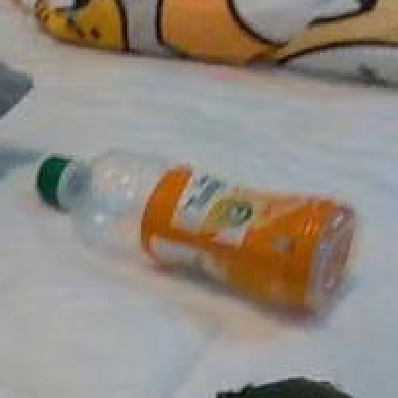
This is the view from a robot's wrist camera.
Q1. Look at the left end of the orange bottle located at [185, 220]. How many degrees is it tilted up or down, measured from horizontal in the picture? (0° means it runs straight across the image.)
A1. 18° up.

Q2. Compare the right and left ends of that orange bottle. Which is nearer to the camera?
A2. Right.

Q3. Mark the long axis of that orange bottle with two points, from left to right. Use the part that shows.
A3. [39, 172] and [346, 273]

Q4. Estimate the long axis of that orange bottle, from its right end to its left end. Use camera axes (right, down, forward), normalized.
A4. (-0.79, -0.27, 0.55)

